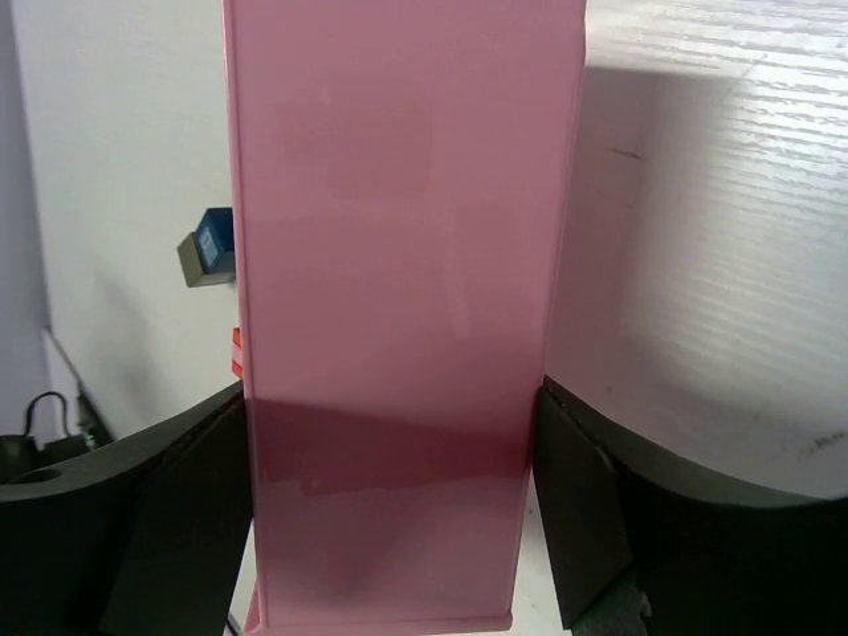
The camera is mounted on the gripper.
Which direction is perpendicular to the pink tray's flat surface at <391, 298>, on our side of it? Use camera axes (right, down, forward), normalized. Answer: (0.11, 0.28, -0.95)
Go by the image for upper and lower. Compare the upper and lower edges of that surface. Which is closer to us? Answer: the upper edge
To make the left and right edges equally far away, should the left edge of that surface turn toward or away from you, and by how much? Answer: turn it 3° away from me
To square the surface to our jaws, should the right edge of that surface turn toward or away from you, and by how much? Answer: turn it 7° toward me
